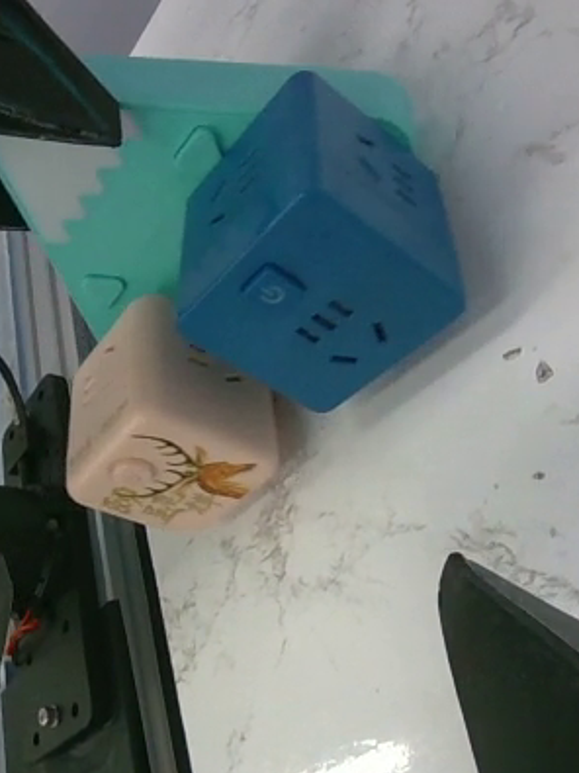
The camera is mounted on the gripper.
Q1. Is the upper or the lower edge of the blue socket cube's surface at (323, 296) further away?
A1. lower

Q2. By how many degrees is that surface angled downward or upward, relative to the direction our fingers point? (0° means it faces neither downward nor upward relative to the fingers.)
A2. down by 1 degree

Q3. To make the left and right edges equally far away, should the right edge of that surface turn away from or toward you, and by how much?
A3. turn it toward me by 6 degrees

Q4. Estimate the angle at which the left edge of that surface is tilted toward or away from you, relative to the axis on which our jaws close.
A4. 0 degrees

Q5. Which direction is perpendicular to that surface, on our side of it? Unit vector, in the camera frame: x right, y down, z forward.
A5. [0.06, 0.70, -0.71]

